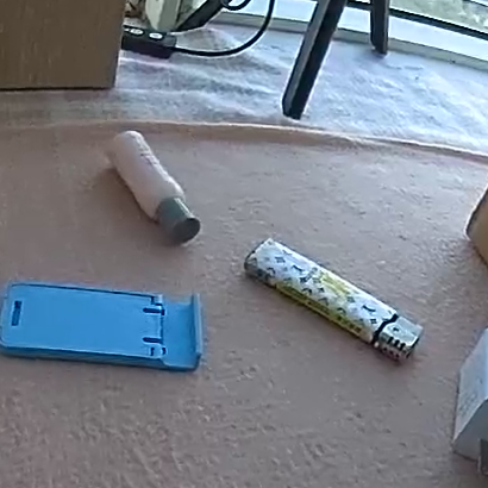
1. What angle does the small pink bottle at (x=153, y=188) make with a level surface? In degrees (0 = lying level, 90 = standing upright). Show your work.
Ends: upper (x=115, y=136); lower (x=190, y=240)
Axis, lower to upper (right, down, forward): (-0.50, -0.68, 0.54)
Up: (0.24, -0.78, -0.58)
Result: 6 deg
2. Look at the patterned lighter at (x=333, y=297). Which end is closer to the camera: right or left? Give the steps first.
Ends: left (x=250, y=249); right (x=415, y=348)
Axis, right to left (right, down, forward): (-0.83, -0.48, 0.28)
Result: right
